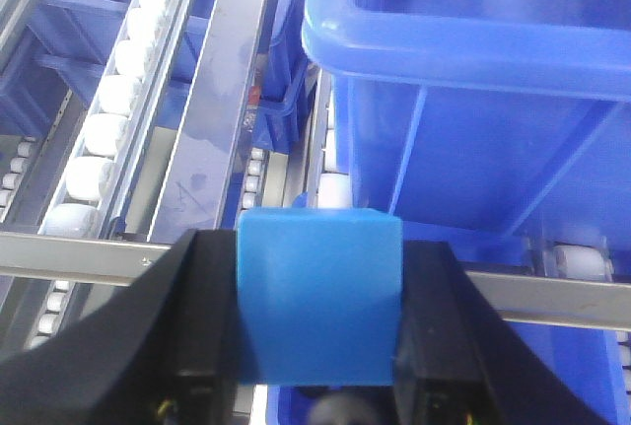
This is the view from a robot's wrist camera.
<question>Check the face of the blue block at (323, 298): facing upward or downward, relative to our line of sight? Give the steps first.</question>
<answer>Normal (right, down, forward): (0.05, 0.17, -0.98)
Result: down</answer>
